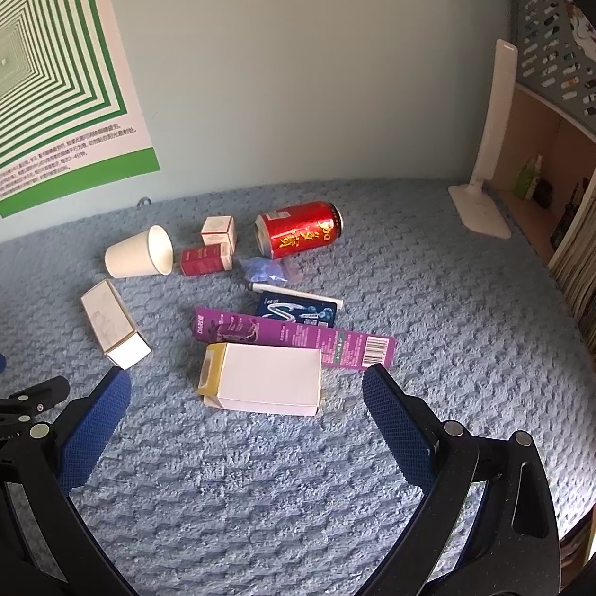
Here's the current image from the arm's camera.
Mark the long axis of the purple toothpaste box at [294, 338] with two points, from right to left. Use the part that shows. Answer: [394, 356] and [194, 316]
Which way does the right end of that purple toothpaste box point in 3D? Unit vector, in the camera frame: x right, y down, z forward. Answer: (0.98, 0.18, -0.07)
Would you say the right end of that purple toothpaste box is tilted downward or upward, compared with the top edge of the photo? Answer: down
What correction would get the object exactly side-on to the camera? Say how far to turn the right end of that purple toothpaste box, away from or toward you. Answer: turn it away from me by 4°
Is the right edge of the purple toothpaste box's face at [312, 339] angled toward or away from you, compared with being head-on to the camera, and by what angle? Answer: toward by 4°
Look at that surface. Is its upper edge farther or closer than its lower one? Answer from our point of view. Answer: closer
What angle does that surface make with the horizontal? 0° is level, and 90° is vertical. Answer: 42°
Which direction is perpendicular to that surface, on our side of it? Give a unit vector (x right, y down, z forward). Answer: (-0.12, 0.10, -0.99)
